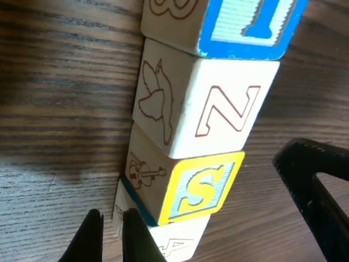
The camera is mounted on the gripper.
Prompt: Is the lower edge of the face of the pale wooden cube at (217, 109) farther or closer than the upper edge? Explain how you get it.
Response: Normal (right, down, forward): (0.53, 0.48, -0.70)
Result: farther

